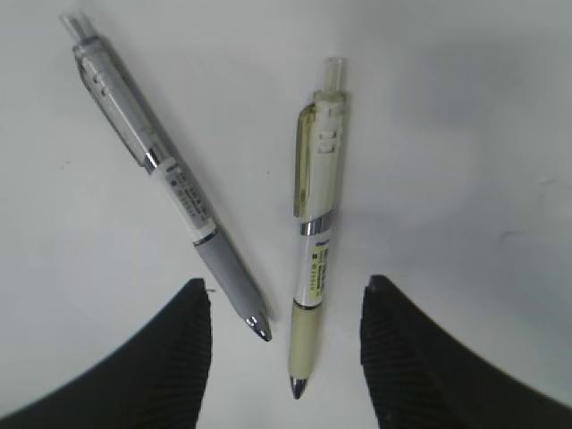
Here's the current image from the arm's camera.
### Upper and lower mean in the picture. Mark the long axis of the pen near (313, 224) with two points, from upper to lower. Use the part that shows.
(324, 57) and (302, 399)

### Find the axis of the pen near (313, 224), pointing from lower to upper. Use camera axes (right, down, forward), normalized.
x=0.03, y=-0.90, z=-0.42

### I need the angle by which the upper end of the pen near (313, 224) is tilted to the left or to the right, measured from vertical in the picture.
4 degrees to the right.

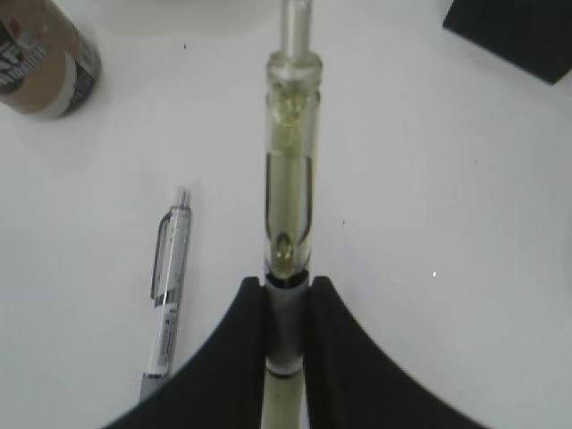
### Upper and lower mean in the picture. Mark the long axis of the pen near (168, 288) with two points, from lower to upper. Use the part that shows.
(156, 401) and (179, 187)

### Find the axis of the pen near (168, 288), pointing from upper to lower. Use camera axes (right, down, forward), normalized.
x=-0.05, y=0.98, z=-0.19

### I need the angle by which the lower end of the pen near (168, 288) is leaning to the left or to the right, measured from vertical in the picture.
6 degrees to the left.

